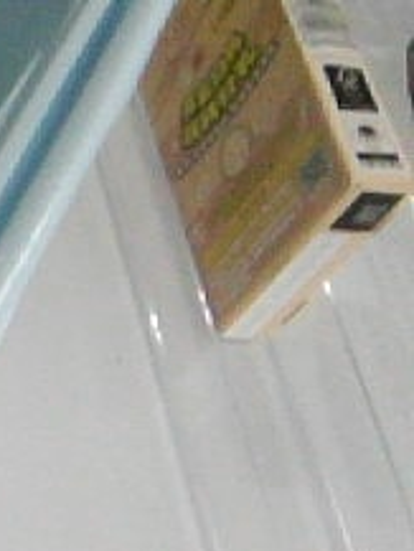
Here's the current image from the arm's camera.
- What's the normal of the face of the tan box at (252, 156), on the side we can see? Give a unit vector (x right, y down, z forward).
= x=-0.84, y=-0.08, z=-0.54
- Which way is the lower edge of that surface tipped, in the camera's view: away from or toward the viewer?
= Toward.
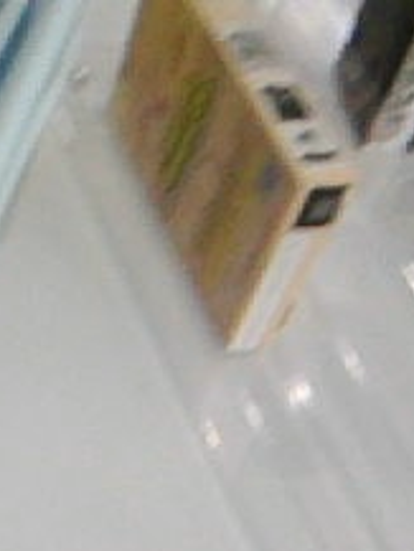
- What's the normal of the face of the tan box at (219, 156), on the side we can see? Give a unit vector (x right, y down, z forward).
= x=-0.87, y=0.04, z=-0.50
